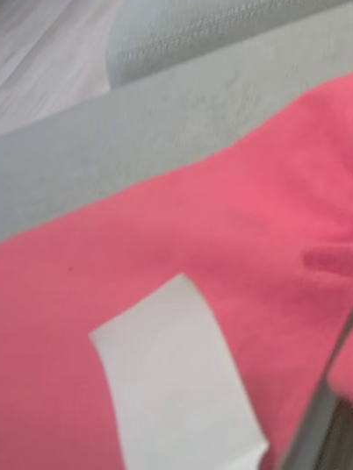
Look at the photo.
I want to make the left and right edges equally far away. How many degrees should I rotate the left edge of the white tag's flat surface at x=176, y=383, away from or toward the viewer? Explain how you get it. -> Normal (right, down, forward): [-0.62, -0.53, -0.58]
Result: Turn it toward the viewer by 42 degrees.
